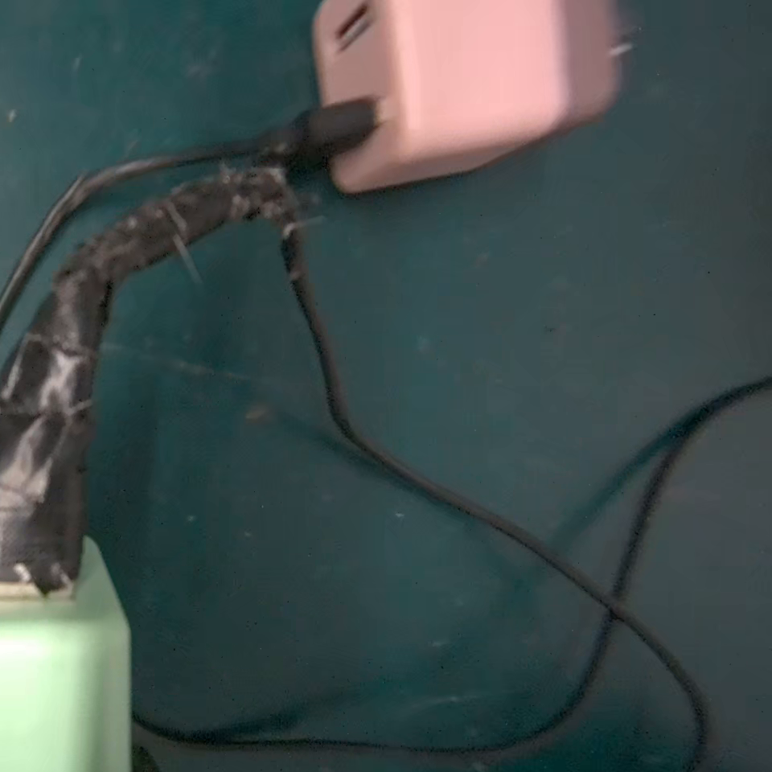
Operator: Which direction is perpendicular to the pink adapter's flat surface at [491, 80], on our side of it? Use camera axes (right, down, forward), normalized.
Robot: x=0.61, y=0.01, z=-0.79
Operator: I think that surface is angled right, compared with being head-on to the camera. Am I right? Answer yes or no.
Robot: yes
